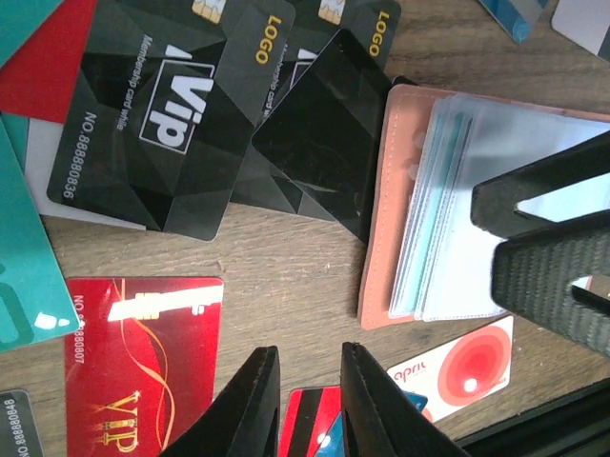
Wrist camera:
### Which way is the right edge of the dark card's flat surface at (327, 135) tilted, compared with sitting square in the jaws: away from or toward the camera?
Away.

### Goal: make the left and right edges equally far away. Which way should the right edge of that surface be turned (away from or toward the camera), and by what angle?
Turn it 24° toward the camera.

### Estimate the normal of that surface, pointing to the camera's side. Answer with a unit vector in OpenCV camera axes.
(0.35, 0.30, -0.89)

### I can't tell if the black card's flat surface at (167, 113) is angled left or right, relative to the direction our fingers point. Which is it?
Right.

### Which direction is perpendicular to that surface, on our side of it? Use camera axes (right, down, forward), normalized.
(0.36, 0.30, -0.89)

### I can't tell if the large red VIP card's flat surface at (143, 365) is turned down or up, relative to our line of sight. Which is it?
Down.

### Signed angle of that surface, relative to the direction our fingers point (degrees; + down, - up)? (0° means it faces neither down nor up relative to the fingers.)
-6

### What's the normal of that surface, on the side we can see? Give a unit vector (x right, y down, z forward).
(0.35, 0.29, -0.89)

